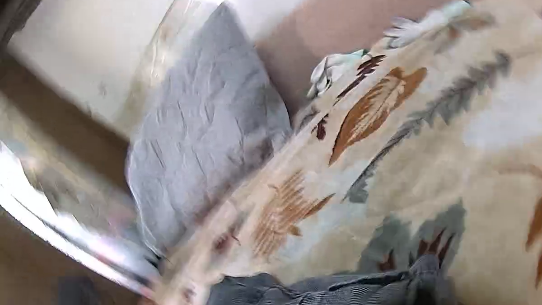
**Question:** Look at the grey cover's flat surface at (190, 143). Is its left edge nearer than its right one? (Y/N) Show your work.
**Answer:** Normal (right, down, forward): [-0.58, 0.05, -0.81]
Result: N

